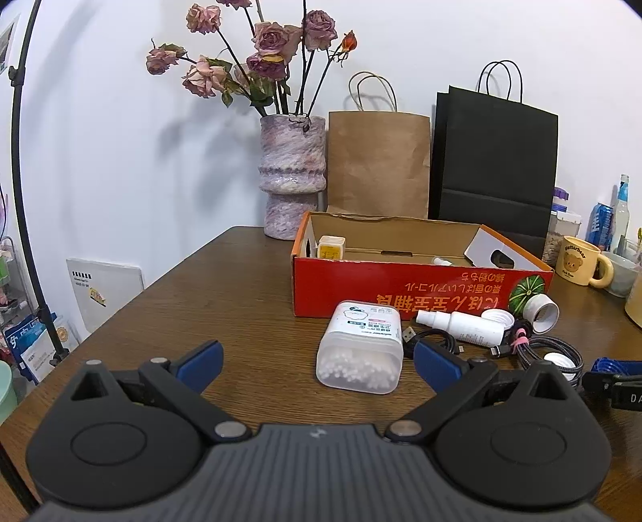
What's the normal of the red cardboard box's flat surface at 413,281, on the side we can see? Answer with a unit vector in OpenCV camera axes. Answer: x=-0.02, y=0.40, z=-0.92
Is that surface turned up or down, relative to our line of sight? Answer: Down.
